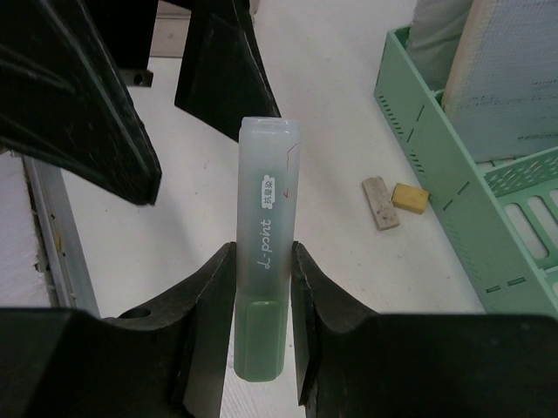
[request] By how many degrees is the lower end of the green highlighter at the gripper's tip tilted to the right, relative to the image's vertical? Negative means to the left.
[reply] -3
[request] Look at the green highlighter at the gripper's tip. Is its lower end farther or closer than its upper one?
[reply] farther
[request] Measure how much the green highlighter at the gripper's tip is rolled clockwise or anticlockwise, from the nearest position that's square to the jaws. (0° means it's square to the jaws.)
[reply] 4° clockwise
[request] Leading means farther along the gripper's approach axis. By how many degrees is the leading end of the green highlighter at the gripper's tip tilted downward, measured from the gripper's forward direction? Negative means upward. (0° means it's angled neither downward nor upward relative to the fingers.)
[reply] -51
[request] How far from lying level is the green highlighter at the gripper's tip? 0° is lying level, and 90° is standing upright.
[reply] 33°
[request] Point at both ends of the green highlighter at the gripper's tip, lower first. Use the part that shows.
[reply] x=257, y=381 and x=272, y=117
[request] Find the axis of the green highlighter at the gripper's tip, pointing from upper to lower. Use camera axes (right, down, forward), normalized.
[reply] x=-0.06, y=0.98, z=0.20
